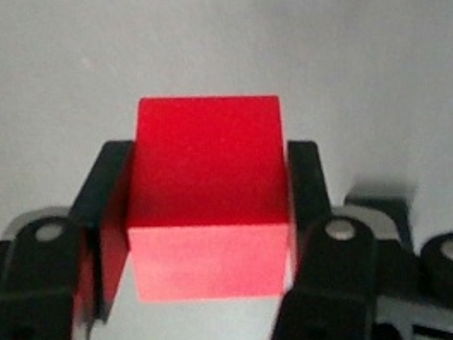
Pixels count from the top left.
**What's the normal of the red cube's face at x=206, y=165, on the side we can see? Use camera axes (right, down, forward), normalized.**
[-0.01, -0.49, -0.87]

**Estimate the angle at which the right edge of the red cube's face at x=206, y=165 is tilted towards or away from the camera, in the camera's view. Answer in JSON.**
{"direction": "towards", "degrees": 2}

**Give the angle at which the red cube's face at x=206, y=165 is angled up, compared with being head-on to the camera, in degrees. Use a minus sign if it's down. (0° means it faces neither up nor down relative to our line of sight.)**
30

